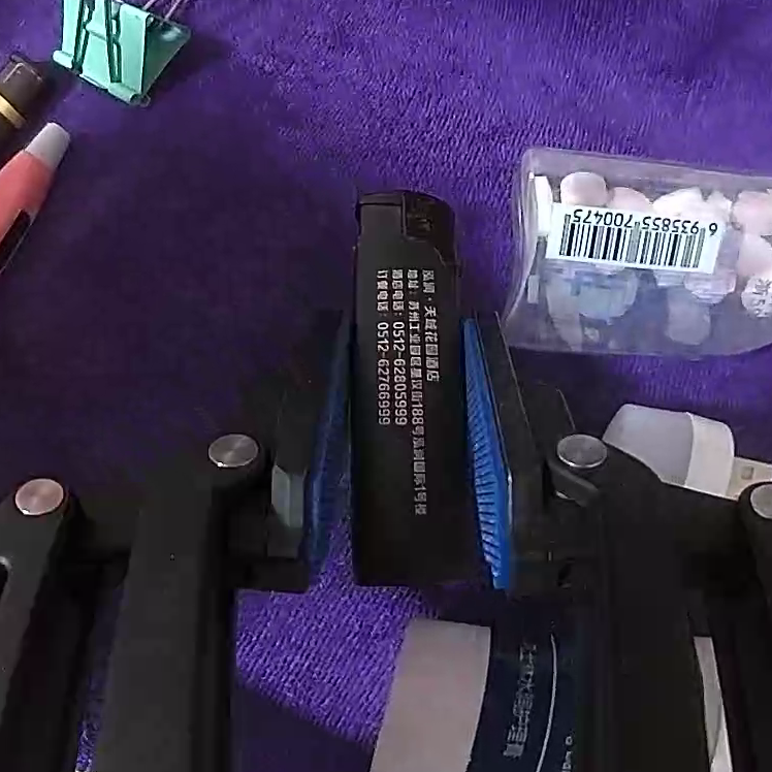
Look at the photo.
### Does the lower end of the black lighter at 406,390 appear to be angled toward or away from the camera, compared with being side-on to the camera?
Toward the camera

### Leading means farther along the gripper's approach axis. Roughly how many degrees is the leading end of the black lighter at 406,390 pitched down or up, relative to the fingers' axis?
45 degrees up

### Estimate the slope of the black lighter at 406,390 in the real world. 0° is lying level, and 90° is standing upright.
2 degrees

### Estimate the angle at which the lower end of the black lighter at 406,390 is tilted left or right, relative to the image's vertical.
4 degrees right

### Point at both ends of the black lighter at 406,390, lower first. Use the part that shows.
420,588 and 393,190

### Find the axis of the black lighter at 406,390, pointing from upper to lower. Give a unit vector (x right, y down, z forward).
(0.05, 0.98, -0.19)

